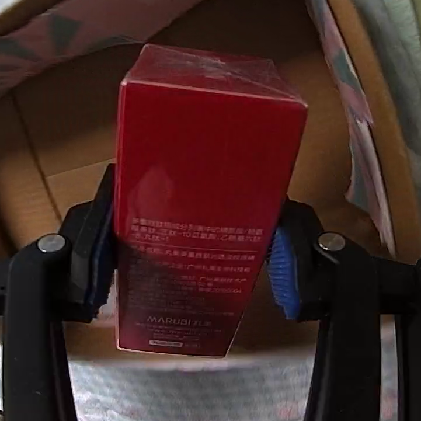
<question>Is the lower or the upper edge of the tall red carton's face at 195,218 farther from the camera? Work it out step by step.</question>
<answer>Normal (right, down, forward): x=0.04, y=0.57, z=-0.82
Result: the lower edge</answer>
